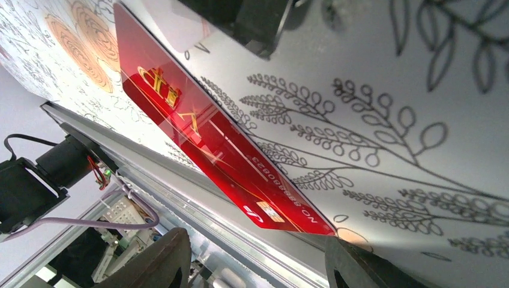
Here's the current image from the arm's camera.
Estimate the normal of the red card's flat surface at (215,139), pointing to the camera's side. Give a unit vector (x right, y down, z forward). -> (-0.59, 0.64, -0.48)
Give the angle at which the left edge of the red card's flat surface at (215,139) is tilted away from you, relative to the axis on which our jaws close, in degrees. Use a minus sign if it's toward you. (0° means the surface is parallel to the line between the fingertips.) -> 36
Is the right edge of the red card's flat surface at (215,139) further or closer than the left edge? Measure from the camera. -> closer
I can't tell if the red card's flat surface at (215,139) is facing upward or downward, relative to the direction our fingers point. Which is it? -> down
